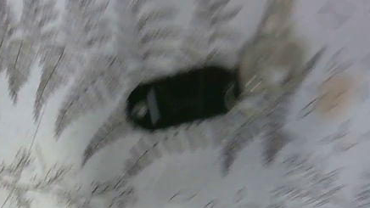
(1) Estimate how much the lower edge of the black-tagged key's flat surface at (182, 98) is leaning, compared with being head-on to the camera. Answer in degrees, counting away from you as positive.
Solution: 3
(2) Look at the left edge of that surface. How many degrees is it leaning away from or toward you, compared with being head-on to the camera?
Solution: toward by 5°
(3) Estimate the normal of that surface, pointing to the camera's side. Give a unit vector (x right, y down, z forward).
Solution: x=0.08, y=0.06, z=-0.99
